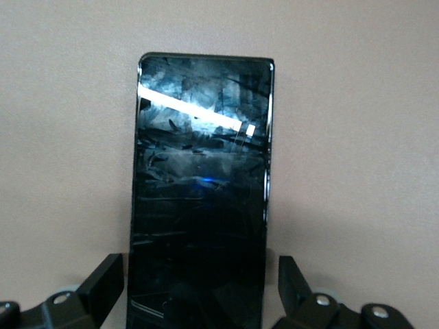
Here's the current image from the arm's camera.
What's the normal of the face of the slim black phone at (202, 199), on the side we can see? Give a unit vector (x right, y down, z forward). x=0.02, y=0.01, z=-1.00
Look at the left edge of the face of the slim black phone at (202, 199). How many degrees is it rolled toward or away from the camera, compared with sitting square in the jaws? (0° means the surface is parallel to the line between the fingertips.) 1° toward the camera
